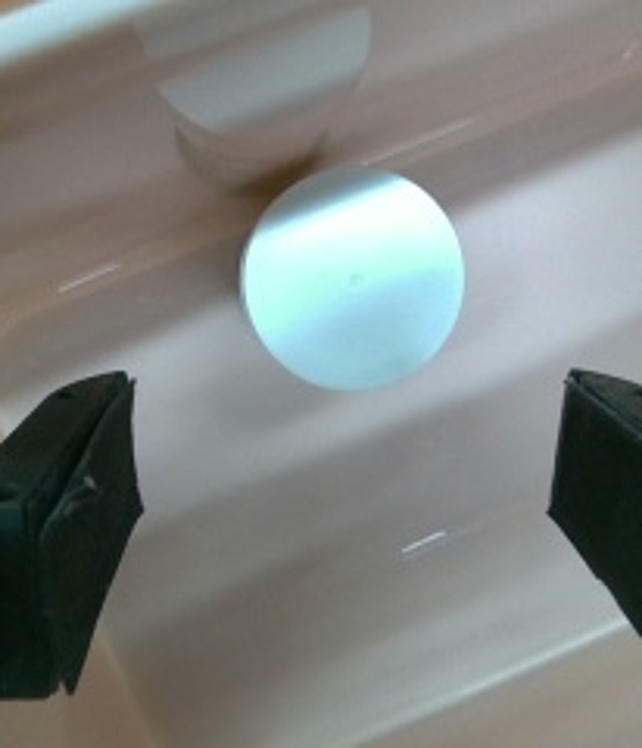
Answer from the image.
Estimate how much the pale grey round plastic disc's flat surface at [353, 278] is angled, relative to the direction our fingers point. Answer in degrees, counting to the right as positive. 7
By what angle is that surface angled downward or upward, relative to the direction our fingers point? Up by 10°
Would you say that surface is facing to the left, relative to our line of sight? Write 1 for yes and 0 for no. 0
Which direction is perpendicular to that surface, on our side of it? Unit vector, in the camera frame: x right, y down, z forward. (0.17, 0.13, -0.98)
